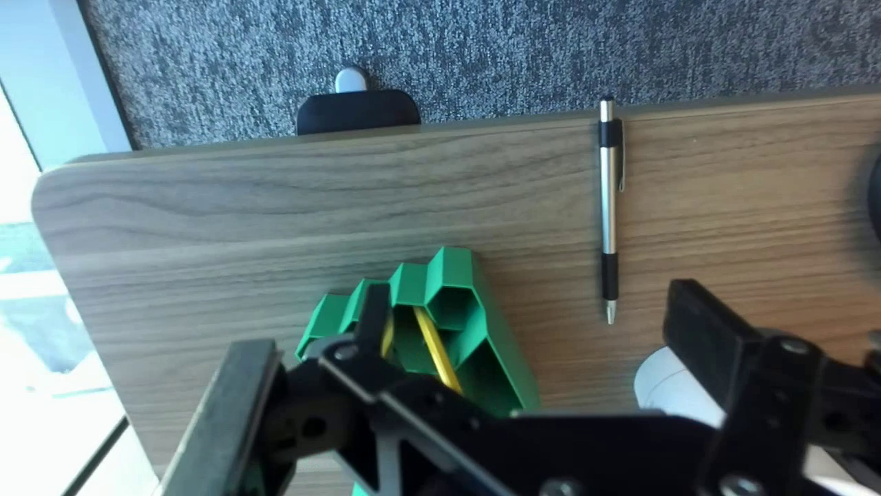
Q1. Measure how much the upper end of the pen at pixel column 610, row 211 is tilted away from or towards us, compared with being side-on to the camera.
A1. towards us by 23 degrees

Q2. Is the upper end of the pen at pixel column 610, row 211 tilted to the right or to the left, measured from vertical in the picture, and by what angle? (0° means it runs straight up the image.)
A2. to the right by 1 degree

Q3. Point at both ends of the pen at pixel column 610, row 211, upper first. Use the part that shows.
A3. column 611, row 96 and column 608, row 324

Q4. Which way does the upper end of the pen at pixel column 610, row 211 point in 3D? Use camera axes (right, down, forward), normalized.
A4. [-0.13, -0.90, -0.42]

